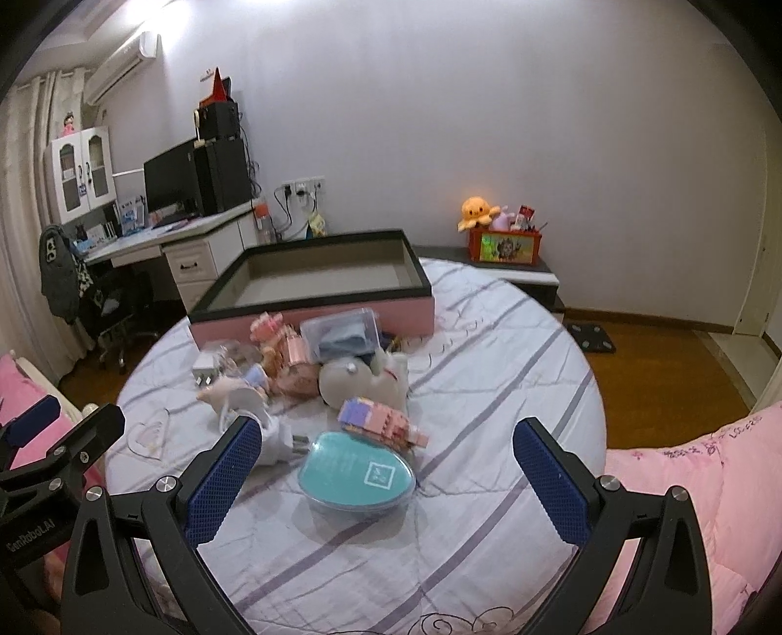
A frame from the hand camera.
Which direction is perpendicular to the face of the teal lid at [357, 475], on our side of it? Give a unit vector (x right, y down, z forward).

(0.03, -0.83, -0.56)

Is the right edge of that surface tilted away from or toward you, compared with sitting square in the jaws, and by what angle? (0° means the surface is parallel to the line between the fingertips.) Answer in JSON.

{"direction": "away", "degrees": 1}

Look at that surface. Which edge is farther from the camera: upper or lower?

upper

